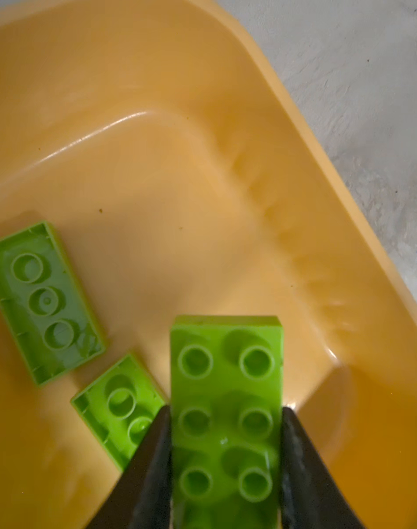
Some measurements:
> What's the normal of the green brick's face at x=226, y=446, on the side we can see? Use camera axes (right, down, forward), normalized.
[-0.06, 0.04, -1.00]
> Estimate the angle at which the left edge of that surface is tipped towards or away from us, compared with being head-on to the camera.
0°.
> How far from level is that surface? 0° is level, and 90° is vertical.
17°.
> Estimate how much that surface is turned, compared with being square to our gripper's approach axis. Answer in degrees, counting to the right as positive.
0
